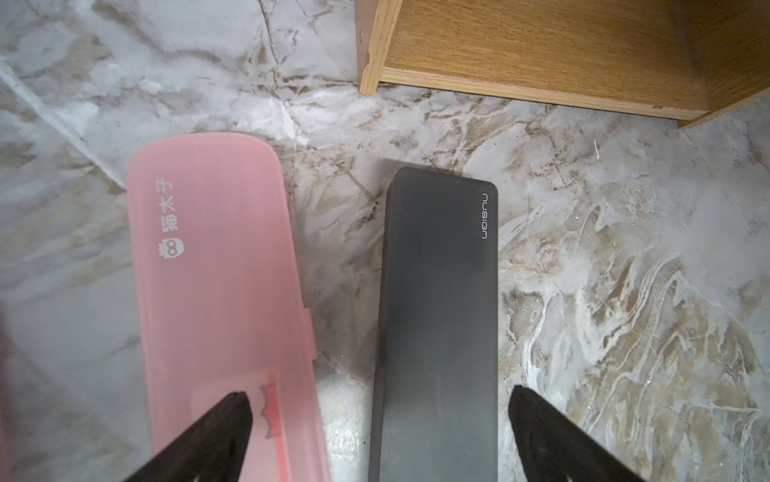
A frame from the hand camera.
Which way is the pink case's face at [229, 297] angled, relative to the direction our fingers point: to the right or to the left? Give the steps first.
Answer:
Normal (right, down, forward): (0.27, -0.17, -0.95)
Fingers: (-0.02, -0.42, 0.91)
Result: To the right
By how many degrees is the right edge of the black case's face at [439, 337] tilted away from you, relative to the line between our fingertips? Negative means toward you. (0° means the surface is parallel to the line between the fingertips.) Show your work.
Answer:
Normal (right, down, forward): (0.23, -0.17, -0.96)
Line between the fingertips: (1.00, 0.00, 0.02)
Result: 12
